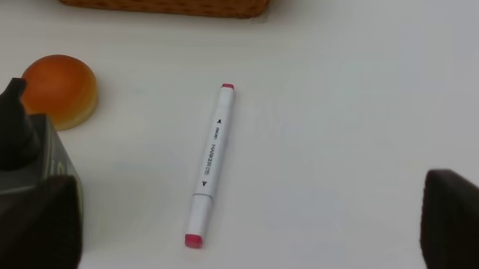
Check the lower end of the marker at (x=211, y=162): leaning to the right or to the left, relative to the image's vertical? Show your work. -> Ends: lower (x=191, y=247); upper (x=229, y=84)
Result: Left
